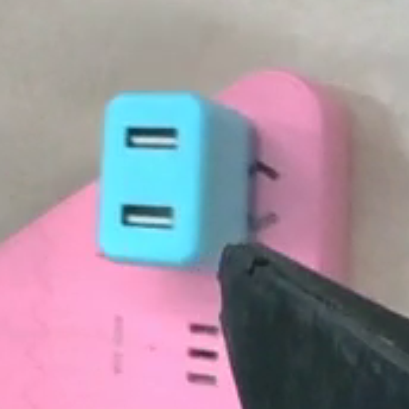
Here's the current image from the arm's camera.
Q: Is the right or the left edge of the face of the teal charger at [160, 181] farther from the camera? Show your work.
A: Normal (right, down, forward): x=-0.32, y=-0.08, z=-0.95
Result: left
